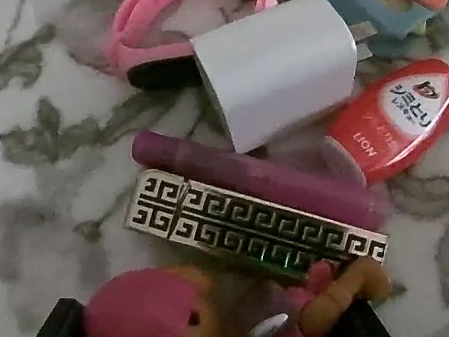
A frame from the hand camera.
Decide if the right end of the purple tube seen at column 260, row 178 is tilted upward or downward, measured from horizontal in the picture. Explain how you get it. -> Ends: right column 388, row 214; left column 132, row 145
Result: downward
